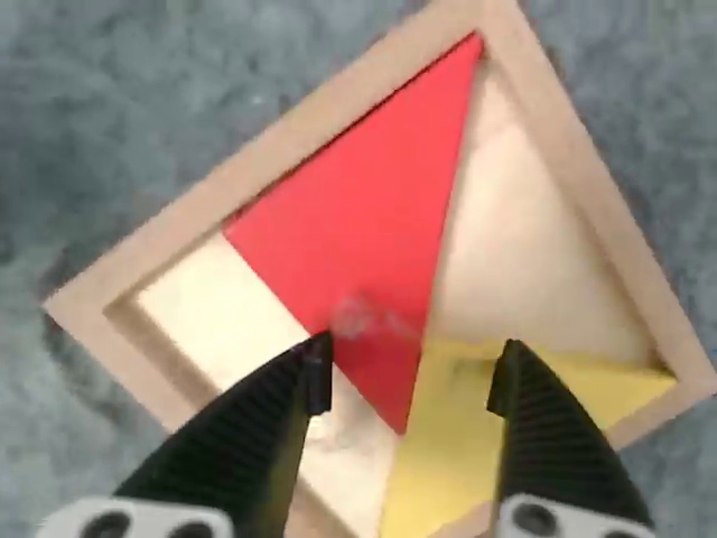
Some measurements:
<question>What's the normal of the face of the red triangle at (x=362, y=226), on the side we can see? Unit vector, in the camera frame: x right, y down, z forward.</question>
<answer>[0.06, 0.31, -0.95]</answer>
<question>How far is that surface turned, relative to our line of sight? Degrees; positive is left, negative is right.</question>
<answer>-4</answer>
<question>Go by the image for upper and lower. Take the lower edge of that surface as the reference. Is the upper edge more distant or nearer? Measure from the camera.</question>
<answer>Nearer.</answer>
